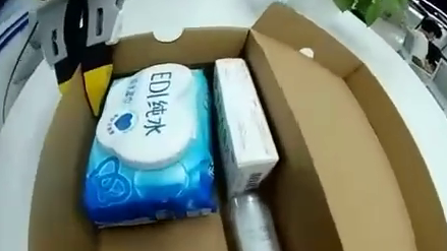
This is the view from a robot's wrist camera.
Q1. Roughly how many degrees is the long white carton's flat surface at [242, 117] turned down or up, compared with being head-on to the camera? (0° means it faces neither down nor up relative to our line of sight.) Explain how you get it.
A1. Normal (right, down, forward): (0.06, -0.66, -0.75)
Result: 44 degrees up

